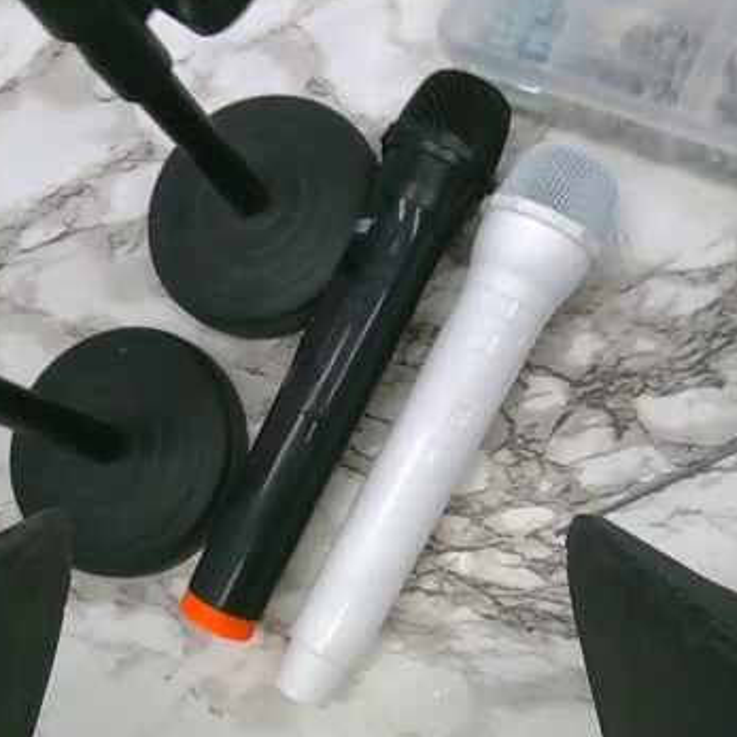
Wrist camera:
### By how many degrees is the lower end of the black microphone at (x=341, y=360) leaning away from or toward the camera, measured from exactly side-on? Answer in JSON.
{"direction": "toward", "degrees": 2}

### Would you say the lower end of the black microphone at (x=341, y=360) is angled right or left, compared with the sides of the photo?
left

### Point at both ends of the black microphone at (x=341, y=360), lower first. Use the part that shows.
(x=208, y=630) and (x=480, y=79)

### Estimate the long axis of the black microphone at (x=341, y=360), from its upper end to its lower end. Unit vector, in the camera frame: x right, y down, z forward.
(-0.44, 0.90, -0.04)

